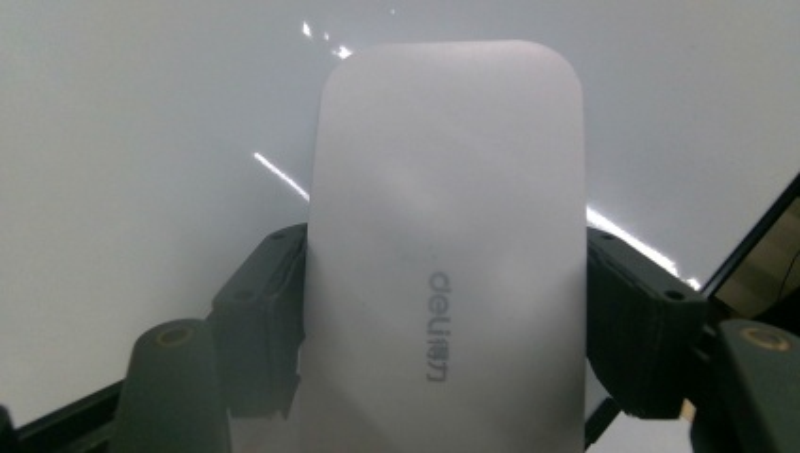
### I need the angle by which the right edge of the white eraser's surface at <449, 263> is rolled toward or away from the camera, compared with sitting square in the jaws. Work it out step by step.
Normal (right, down, forward): (-0.08, -0.11, -0.99)
Line between the fingertips: (1.00, 0.01, 0.01)
Result: Toward by 5 deg.

